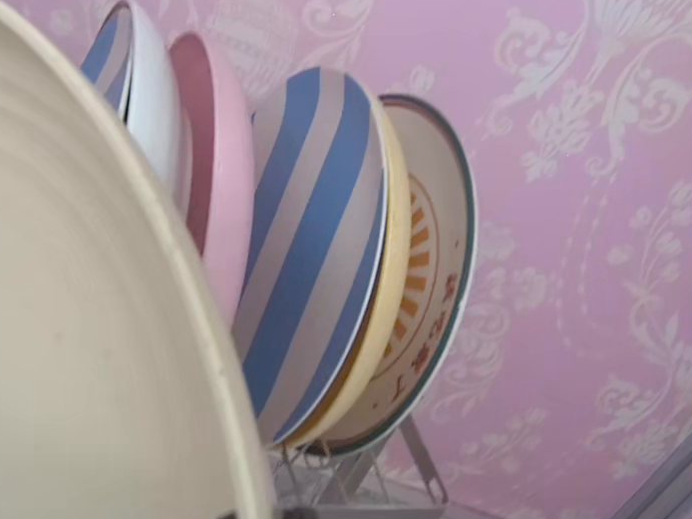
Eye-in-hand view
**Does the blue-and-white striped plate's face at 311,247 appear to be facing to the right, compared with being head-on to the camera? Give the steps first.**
Normal (right, down, forward): [-0.77, -0.27, -0.58]
Result: No

